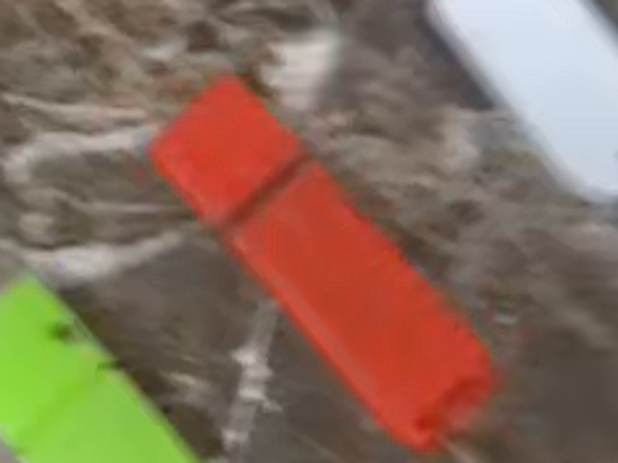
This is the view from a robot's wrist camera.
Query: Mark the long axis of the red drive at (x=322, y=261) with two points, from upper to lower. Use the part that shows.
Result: (x=187, y=109) and (x=466, y=423)
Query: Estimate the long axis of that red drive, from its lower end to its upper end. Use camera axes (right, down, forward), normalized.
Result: [-0.68, -0.72, 0.12]
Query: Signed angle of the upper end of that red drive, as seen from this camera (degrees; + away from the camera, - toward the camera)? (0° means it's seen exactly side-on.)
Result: 6
